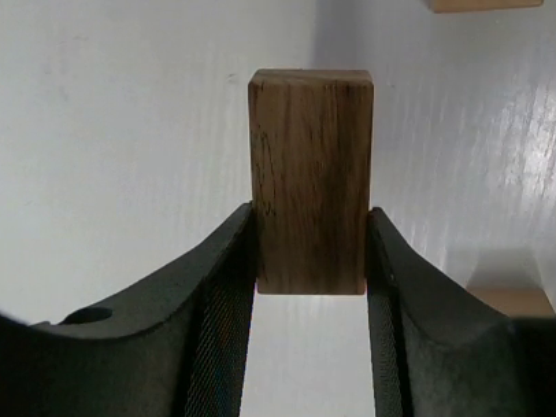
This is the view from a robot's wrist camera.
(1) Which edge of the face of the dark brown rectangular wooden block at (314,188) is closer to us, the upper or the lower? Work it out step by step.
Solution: Normal (right, down, forward): (-0.10, 0.44, -0.89)
Result: The upper edge.
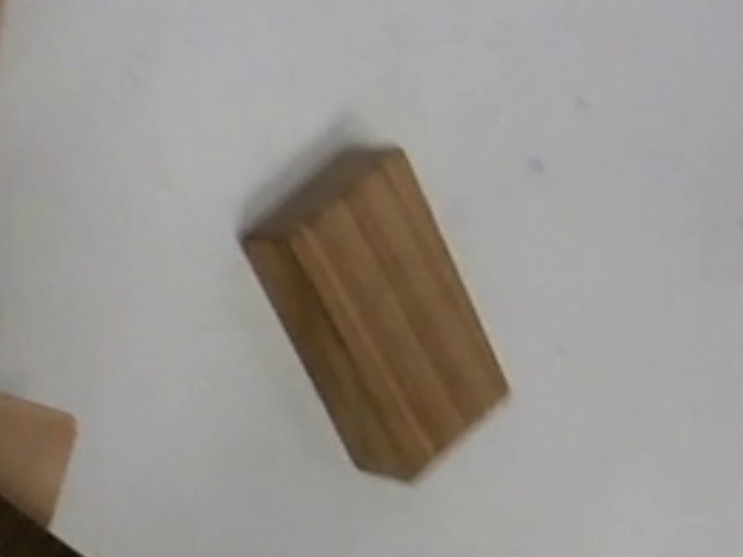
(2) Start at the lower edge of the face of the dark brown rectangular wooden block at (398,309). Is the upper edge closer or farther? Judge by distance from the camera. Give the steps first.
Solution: Normal (right, down, forward): (0.68, 0.09, -0.72)
Result: Closer.
